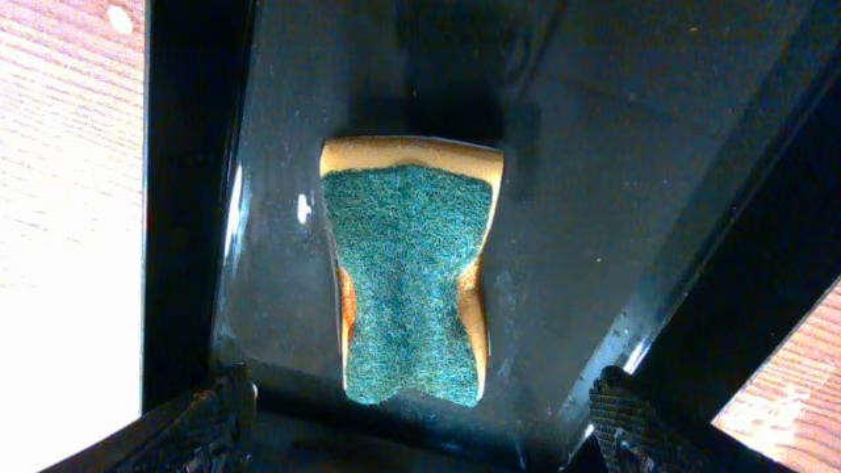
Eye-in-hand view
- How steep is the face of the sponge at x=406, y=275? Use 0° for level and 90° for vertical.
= 4 degrees
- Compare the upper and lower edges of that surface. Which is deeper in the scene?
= Lower
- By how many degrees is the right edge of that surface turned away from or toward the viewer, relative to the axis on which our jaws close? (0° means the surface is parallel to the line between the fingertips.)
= 4 degrees toward
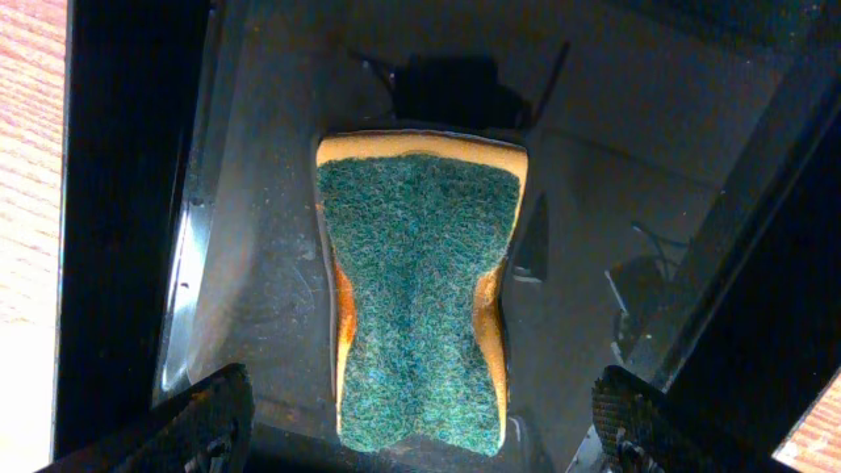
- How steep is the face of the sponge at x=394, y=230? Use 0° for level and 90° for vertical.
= 4 degrees
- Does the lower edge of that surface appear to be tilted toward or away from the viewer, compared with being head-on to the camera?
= Away
